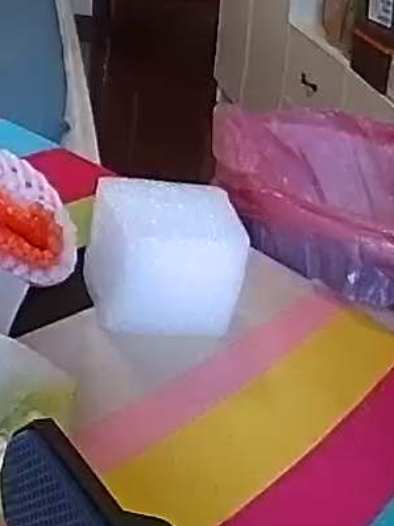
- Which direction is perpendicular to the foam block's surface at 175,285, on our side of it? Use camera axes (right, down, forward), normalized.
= x=0.23, y=0.40, z=-0.89
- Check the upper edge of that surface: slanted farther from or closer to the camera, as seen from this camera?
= Closer.
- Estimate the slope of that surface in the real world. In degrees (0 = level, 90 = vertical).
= 84 deg.
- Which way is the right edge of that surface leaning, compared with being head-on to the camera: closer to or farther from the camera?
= Farther.
